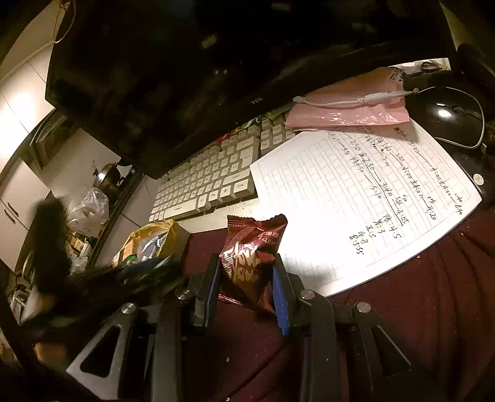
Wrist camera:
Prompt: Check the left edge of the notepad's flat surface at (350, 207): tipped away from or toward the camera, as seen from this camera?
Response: Away

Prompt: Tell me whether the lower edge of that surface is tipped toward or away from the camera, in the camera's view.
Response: Toward

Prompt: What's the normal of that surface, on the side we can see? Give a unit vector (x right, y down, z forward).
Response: [-0.63, -0.36, -0.69]

